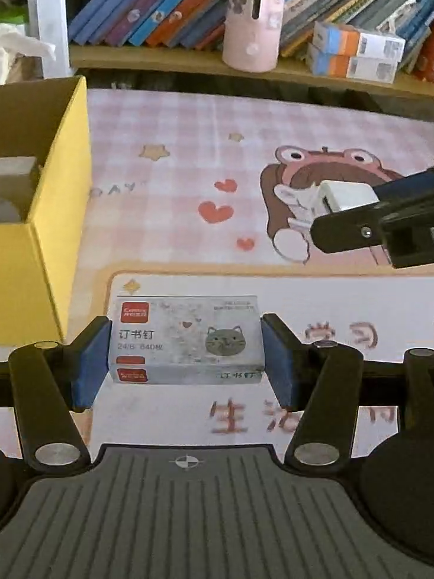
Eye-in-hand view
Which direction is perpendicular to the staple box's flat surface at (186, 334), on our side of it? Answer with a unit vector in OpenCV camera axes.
[0.03, -0.63, -0.77]

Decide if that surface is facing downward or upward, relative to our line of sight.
up

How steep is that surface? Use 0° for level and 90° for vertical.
4°

